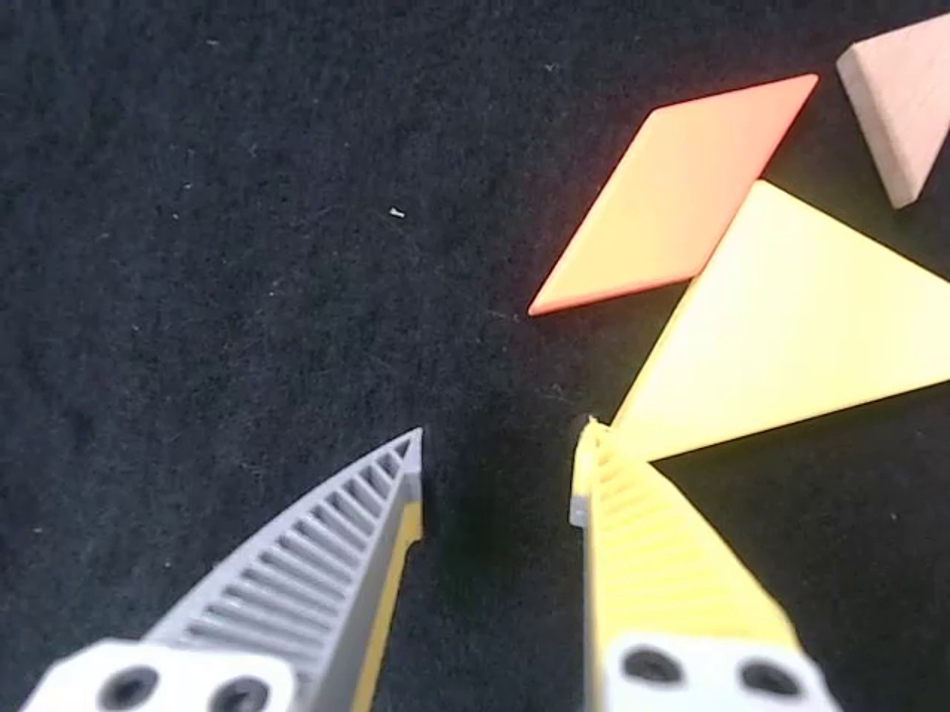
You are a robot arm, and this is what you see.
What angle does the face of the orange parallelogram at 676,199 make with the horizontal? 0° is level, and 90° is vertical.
1°.
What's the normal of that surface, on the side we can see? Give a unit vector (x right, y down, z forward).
(0.02, -0.06, -1.00)
